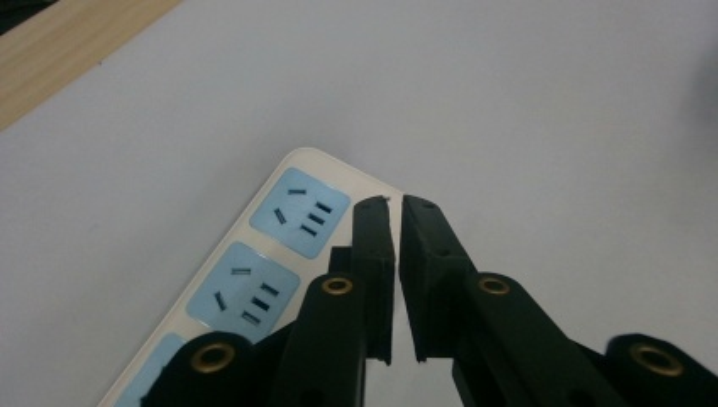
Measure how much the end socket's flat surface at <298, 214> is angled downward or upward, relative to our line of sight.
up by 24 degrees
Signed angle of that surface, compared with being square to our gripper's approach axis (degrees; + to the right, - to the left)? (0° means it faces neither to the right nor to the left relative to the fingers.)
6
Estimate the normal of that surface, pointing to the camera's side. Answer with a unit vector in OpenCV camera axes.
(0.07, -0.43, -0.90)
